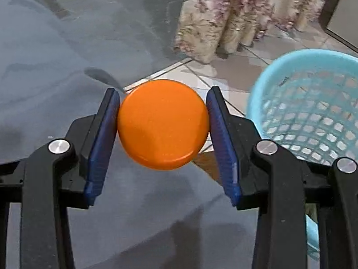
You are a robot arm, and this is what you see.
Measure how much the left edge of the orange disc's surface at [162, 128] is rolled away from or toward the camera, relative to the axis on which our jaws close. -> 0 degrees
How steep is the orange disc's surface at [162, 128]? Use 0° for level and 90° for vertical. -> 23 degrees
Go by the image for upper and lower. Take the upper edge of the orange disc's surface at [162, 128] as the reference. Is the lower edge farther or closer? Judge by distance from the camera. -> closer
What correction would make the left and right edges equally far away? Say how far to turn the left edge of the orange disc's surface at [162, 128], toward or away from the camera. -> turn it away from the camera by 1 degree
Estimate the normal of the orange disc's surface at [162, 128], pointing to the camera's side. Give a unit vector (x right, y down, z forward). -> (0.08, -0.15, -0.99)
